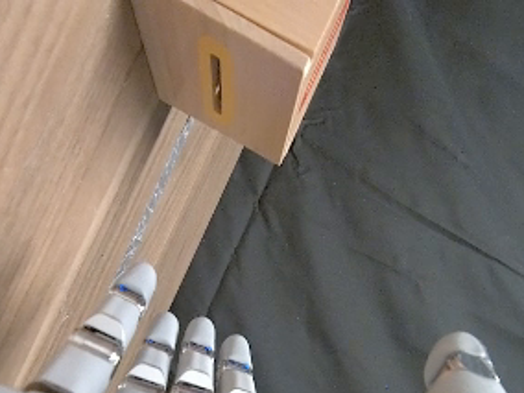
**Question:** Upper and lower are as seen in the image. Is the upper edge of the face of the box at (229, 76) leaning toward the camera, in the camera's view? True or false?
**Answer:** True.

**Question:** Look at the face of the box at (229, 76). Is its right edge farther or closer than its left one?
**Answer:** Closer.

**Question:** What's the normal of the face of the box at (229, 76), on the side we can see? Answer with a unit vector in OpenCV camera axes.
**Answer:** [-0.46, 0.81, -0.36]

